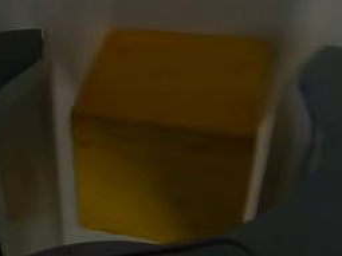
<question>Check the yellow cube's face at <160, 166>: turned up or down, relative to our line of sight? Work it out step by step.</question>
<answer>Normal (right, down, forward): (-0.10, 0.48, -0.87)
Result: Down.</answer>
